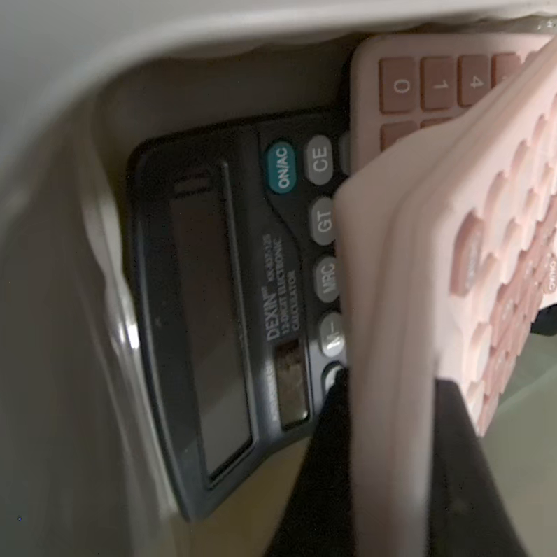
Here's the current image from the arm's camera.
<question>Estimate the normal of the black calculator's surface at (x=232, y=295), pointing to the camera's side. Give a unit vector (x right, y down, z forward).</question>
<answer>(0.40, 0.36, -0.84)</answer>
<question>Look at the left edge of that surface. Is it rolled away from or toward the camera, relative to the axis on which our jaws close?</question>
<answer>toward</answer>
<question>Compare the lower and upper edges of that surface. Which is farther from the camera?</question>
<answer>lower</answer>
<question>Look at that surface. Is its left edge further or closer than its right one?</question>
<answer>closer</answer>
